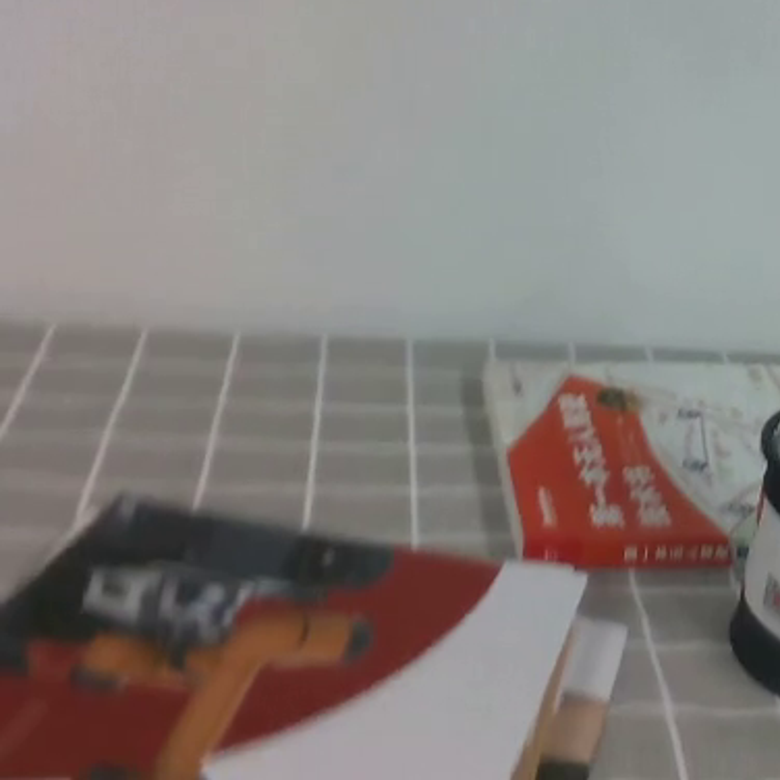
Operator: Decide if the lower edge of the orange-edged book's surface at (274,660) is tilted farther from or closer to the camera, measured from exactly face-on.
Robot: closer
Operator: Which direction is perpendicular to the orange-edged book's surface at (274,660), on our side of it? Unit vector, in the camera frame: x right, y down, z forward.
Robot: x=0.00, y=-0.88, z=-0.48
